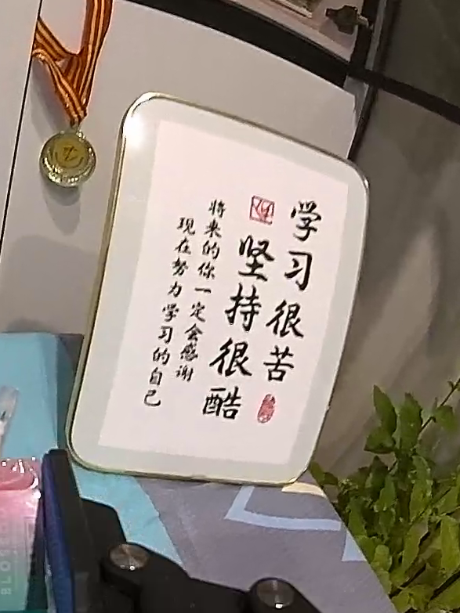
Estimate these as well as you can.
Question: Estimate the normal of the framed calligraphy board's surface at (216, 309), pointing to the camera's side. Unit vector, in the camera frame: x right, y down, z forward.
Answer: x=0.43, y=0.12, z=-0.89

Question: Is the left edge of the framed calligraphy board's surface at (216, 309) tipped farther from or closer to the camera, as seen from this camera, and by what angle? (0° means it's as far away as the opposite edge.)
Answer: 24° closer

